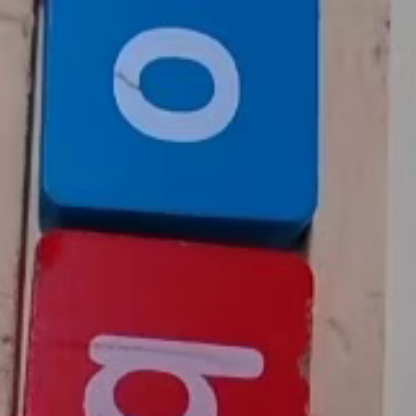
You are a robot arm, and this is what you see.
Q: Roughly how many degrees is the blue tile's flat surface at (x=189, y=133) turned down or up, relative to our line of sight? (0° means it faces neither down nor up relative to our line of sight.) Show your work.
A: Normal (right, down, forward): x=0.15, y=-0.43, z=-0.89
Result: up by 29°
